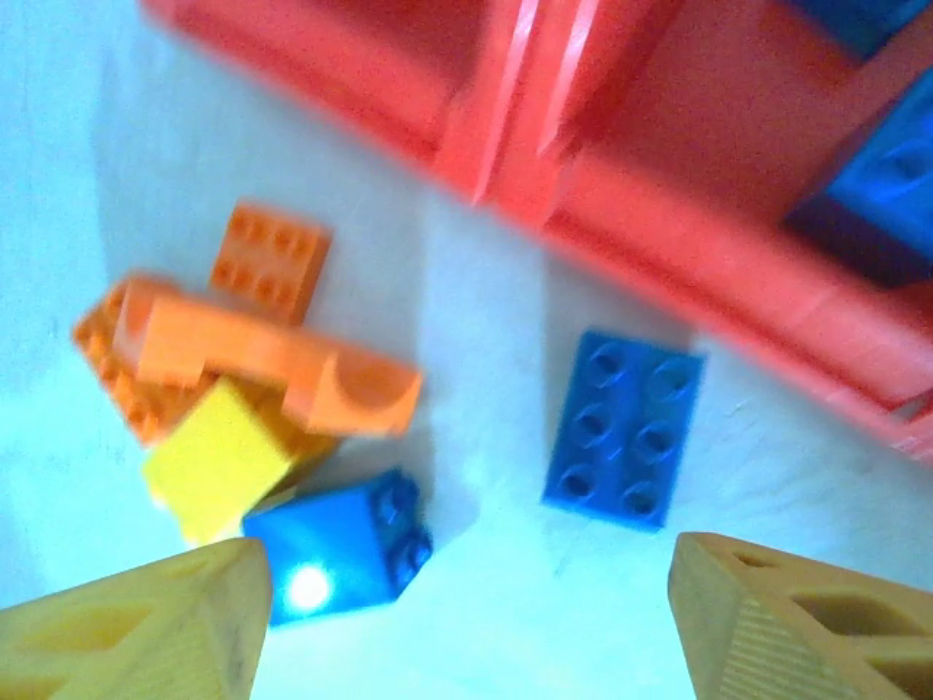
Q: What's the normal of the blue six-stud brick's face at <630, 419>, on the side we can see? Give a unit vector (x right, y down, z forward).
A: [-0.20, -0.05, -0.98]
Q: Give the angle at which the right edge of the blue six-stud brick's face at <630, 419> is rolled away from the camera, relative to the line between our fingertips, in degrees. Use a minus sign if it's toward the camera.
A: -11
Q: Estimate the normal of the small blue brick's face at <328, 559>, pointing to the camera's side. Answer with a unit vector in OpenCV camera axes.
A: [-0.20, -0.03, -0.98]
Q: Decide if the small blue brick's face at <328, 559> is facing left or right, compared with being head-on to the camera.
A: left
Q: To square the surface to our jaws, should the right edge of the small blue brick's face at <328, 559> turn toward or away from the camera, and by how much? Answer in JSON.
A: {"turn": "away", "degrees": 11}
